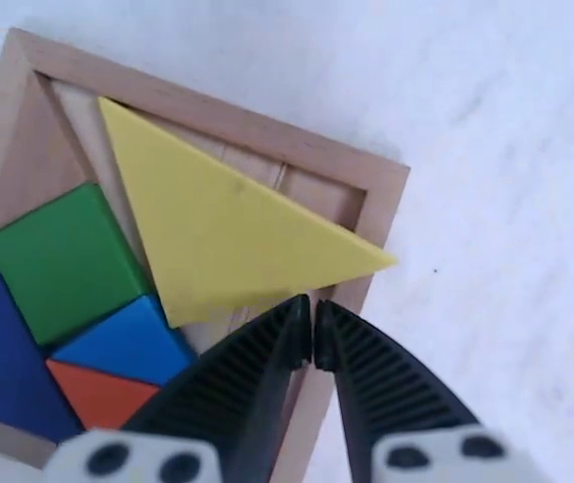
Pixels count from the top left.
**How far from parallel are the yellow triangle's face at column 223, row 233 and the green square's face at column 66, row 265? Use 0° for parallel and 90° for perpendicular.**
7°

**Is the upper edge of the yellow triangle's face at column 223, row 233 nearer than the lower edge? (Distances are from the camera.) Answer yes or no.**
yes

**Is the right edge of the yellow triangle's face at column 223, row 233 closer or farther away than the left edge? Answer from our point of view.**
closer

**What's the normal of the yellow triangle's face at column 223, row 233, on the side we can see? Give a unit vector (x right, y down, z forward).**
x=-0.21, y=0.16, z=-0.96

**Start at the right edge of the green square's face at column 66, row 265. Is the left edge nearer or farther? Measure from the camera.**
farther

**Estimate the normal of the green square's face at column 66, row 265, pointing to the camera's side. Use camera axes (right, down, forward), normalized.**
x=-0.12, y=0.08, z=-0.99

